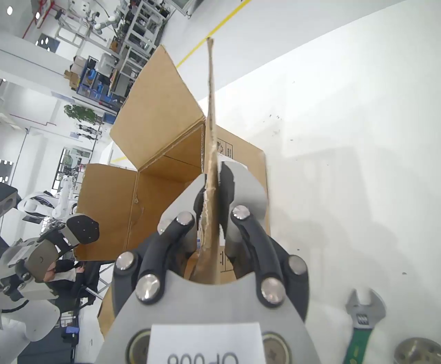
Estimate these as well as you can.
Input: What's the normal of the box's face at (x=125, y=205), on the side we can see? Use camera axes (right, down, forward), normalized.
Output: (0.60, -0.11, -0.79)
